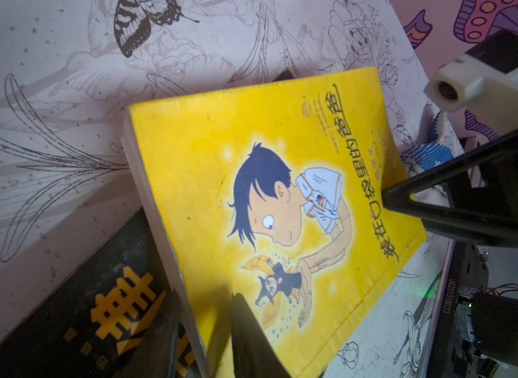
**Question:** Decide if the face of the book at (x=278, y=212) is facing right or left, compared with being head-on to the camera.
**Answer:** Right

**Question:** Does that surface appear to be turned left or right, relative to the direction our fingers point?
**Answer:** Right

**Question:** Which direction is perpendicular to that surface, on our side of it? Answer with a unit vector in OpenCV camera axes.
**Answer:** [0.67, -0.10, -0.73]

